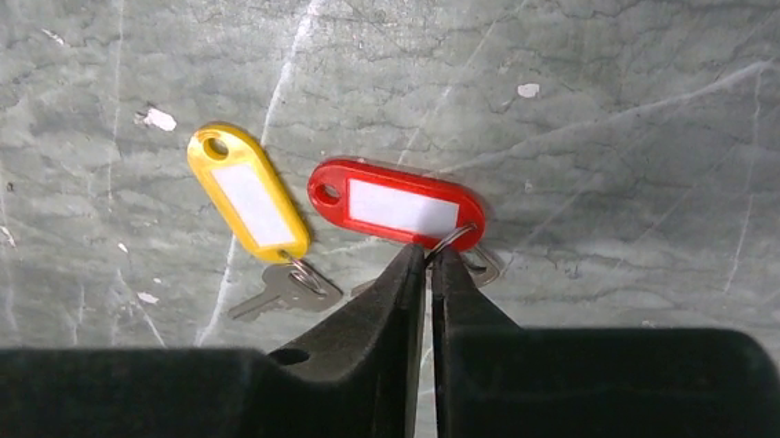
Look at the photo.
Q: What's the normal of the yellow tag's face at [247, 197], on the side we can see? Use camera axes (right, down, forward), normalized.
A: [-0.24, 0.64, -0.73]
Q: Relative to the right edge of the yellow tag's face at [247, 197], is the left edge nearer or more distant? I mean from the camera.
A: more distant
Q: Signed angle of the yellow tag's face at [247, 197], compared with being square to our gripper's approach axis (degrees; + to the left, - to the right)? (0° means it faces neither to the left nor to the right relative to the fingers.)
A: 9
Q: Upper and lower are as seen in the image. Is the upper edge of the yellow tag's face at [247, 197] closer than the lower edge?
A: yes
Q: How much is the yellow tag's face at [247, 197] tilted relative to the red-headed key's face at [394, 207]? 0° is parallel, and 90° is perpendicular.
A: 1°
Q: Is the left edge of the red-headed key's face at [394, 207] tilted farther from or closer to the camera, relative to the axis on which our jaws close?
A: farther
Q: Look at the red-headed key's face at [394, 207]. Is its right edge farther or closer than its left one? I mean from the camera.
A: closer
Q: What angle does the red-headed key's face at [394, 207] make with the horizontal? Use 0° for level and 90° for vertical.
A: 3°
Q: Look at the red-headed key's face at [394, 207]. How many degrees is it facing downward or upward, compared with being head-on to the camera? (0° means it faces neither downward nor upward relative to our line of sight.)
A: down by 40°
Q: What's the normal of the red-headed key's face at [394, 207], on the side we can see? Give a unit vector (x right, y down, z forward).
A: [-0.26, 0.64, -0.72]
